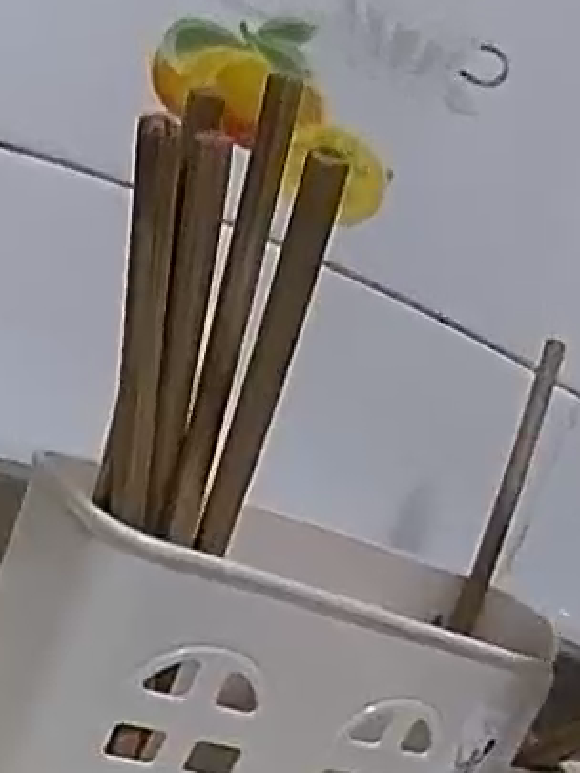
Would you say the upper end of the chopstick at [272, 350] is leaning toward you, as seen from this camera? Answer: Yep.
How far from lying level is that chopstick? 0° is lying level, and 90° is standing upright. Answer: 57°.
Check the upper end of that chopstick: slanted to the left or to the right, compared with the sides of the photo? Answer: To the right.
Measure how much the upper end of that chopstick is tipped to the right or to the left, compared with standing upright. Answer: 4° to the left.
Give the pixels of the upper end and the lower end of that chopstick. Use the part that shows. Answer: [332, 152] and [207, 550]
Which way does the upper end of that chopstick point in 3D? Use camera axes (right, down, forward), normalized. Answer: (0.27, -0.75, -0.61)
